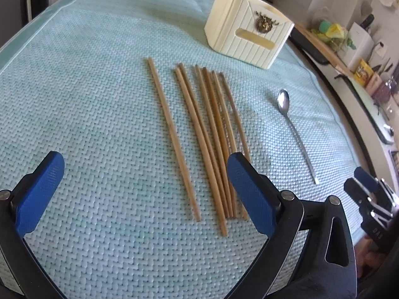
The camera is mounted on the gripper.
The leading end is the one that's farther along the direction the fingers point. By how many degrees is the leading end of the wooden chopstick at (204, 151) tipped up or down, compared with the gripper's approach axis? Up by 31 degrees.
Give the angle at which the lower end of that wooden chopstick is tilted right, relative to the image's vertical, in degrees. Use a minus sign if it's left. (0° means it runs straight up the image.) 16
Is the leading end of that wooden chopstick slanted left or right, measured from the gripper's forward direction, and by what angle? Left by 6 degrees.
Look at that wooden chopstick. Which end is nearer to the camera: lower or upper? The lower end.
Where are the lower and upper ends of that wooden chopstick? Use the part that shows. (226, 235) and (177, 68)
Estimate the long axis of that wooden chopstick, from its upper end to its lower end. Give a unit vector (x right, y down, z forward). (0.26, 0.87, -0.43)
